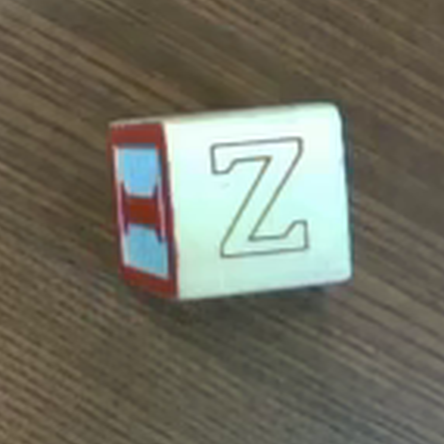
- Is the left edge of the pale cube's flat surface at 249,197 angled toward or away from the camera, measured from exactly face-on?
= toward the camera
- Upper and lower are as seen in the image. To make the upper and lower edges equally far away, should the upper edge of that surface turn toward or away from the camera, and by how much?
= turn it away from the camera by 4 degrees
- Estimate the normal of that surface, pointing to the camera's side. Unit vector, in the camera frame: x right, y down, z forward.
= x=0.39, y=0.09, z=-0.92
